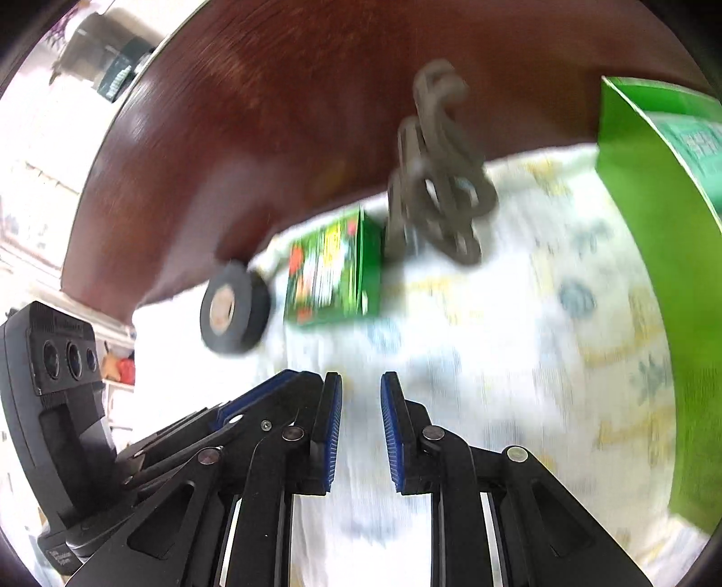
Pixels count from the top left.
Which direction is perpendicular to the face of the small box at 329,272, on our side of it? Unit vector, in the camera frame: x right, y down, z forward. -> (-0.62, -0.11, -0.78)
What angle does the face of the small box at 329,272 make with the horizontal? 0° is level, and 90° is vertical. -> 17 deg
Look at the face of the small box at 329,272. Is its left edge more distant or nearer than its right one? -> more distant
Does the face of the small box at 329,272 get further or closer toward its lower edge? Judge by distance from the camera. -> closer
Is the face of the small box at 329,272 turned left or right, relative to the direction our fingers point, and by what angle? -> left by 40 deg
